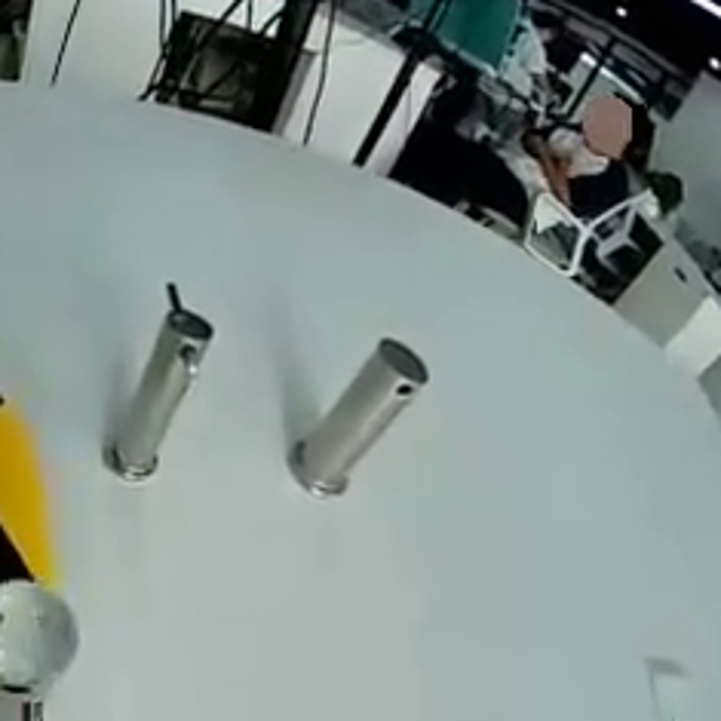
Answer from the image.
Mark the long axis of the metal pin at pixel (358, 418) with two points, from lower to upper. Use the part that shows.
(304, 486) and (410, 350)

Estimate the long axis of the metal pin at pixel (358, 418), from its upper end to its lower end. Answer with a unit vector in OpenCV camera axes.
x=-0.52, y=0.70, z=0.49

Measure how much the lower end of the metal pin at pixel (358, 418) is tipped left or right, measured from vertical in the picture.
38° left

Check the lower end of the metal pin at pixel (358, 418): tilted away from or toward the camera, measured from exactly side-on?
away from the camera

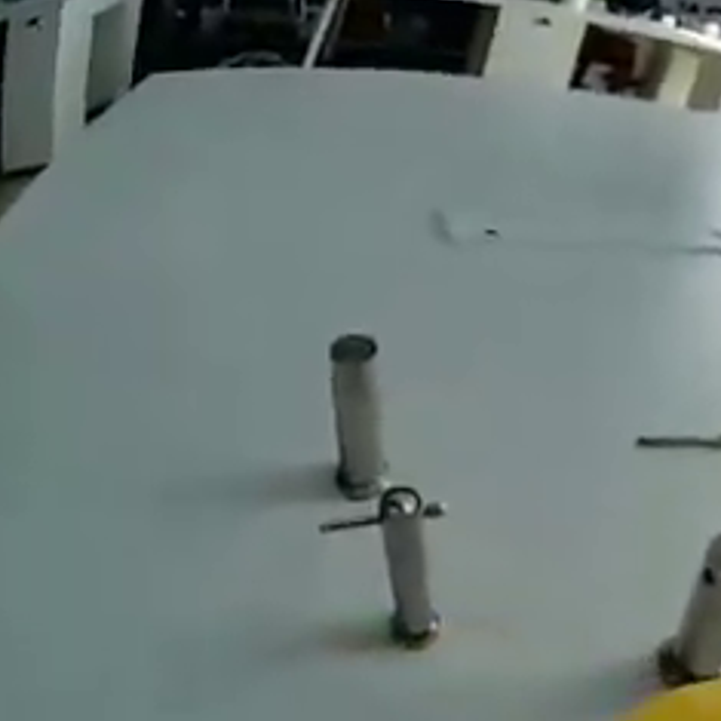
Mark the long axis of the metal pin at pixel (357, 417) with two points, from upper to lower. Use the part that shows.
(353, 335) and (365, 498)

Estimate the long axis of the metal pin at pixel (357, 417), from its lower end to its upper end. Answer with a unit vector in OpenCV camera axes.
x=-0.03, y=-0.84, z=-0.54

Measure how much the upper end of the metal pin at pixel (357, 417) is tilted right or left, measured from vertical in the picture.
4° left

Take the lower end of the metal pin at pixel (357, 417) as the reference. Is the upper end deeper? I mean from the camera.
no

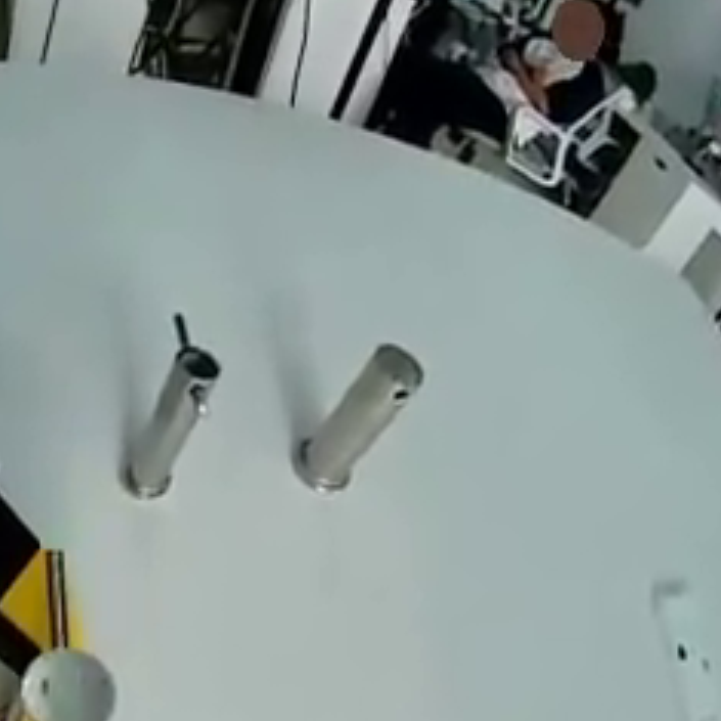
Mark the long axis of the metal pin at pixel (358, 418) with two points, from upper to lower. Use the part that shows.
(407, 352) and (307, 483)

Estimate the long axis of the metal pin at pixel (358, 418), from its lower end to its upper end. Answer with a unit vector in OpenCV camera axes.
x=0.48, y=-0.67, z=-0.56

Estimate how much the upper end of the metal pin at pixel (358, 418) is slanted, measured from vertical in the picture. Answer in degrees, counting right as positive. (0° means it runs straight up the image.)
37

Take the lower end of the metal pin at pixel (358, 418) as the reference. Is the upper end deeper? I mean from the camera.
no

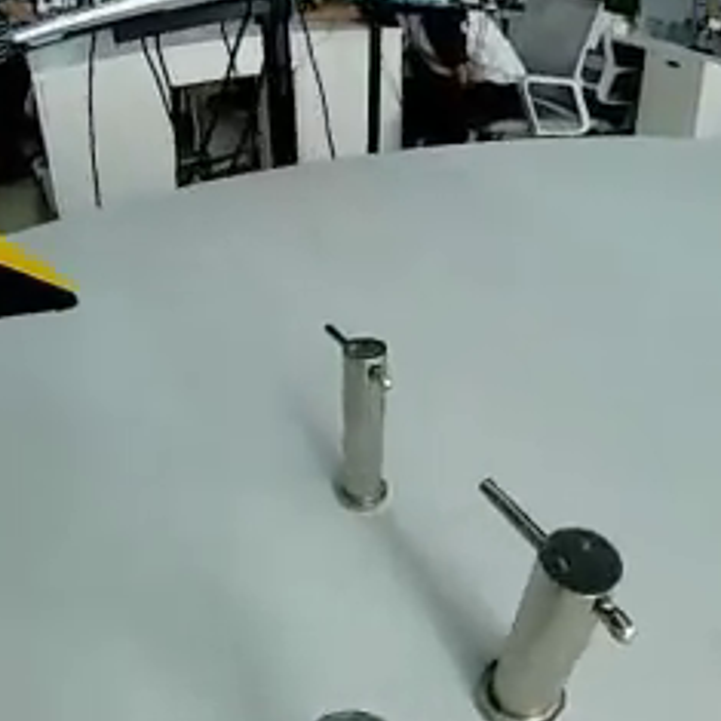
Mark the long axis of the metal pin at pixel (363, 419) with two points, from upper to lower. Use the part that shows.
(367, 327) and (359, 510)

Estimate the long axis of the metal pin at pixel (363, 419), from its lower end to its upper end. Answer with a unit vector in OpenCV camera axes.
x=0.03, y=-0.84, z=-0.55

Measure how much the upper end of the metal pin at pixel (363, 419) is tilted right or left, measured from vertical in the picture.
2° right

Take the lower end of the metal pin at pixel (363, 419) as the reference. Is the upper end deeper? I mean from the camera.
no

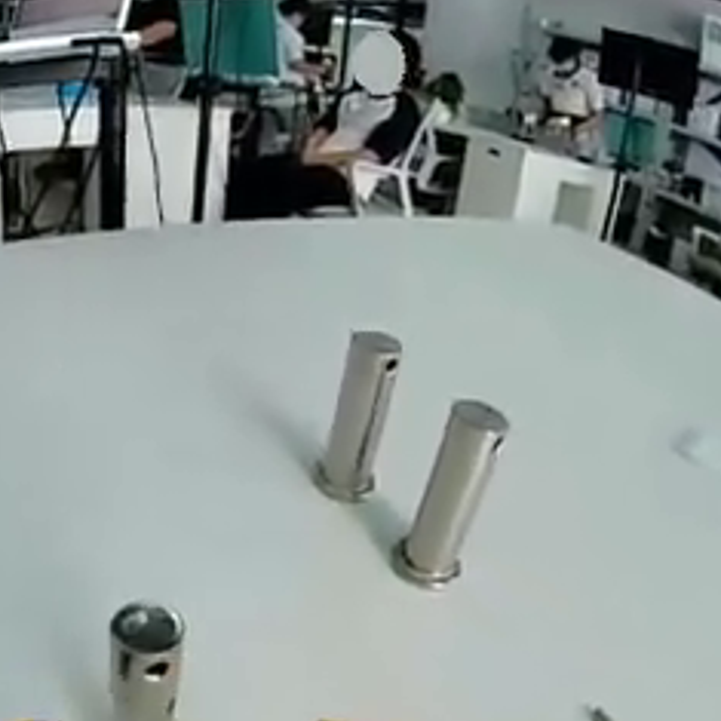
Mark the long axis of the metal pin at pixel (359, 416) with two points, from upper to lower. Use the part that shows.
(378, 332) and (338, 500)

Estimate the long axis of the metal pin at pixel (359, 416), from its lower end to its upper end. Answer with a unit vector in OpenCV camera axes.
x=0.20, y=-0.90, z=-0.39

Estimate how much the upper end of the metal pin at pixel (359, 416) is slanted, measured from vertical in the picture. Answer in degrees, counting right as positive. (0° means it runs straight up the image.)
13

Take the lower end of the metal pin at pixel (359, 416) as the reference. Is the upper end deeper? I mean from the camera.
no

